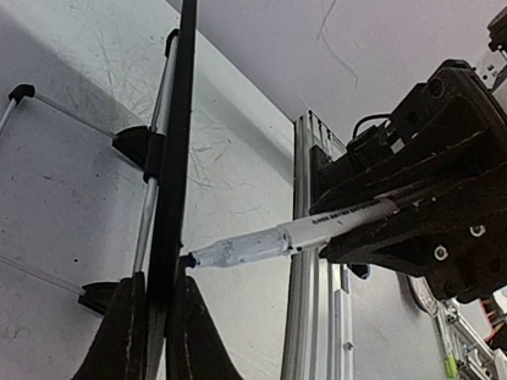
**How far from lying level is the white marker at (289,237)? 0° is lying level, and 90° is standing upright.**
29°

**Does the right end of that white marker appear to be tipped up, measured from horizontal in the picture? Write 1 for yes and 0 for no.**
1

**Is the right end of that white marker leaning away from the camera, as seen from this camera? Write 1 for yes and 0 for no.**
1

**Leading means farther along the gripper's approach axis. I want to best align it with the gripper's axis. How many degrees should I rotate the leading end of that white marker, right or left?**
Turn it left by 73°

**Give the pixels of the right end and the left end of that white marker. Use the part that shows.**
(395,202) and (182,264)

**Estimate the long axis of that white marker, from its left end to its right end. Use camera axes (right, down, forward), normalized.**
(0.87, -0.17, 0.47)

